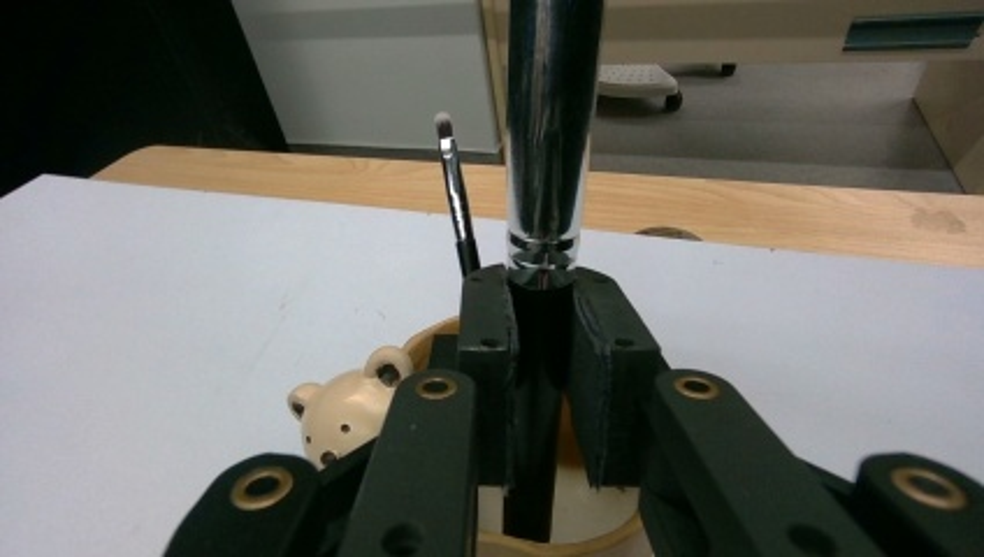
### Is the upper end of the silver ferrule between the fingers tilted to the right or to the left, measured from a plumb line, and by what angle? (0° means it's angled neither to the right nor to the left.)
Right by 8°.

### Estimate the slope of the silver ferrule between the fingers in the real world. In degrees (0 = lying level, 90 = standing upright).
80°.

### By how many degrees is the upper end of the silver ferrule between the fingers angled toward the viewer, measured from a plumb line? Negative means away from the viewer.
-7

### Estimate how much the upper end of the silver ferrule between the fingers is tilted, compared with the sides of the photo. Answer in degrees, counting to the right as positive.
4

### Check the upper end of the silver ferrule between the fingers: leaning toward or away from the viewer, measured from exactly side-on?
Toward.

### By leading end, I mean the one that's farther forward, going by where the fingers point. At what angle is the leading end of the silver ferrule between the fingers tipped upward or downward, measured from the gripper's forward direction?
Down by 73°.

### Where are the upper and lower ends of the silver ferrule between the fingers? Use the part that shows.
(558, 0) and (537, 288)

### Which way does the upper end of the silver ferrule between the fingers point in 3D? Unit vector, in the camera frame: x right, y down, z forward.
[0.01, -0.82, -0.58]

